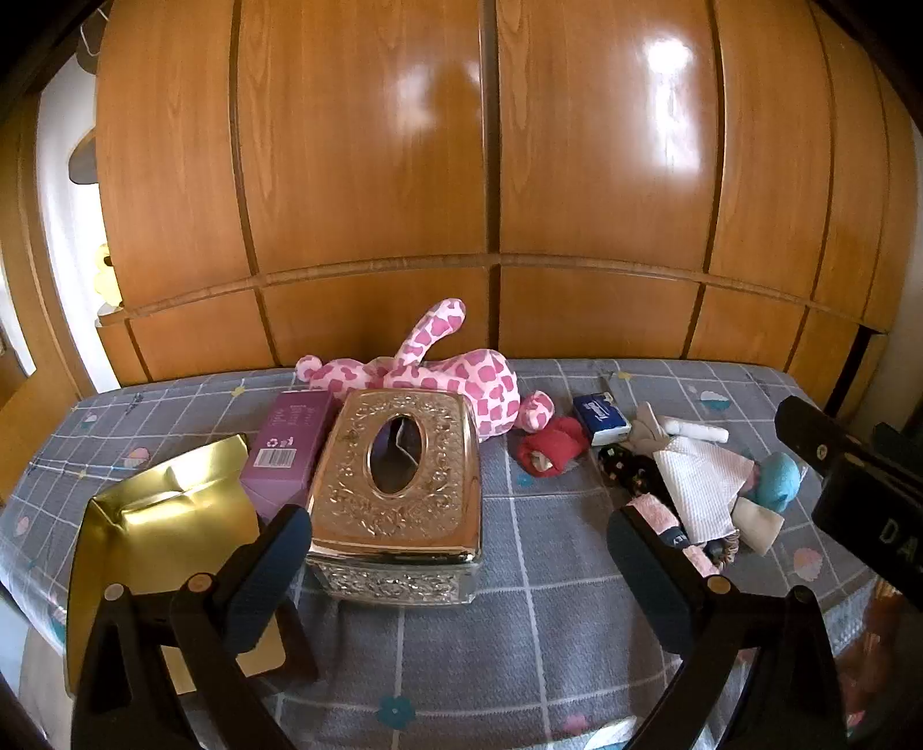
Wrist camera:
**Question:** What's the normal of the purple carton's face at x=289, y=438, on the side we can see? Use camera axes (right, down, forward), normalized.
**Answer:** (0.02, -0.84, -0.54)

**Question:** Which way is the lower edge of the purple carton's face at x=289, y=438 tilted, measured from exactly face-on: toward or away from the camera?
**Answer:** Toward.

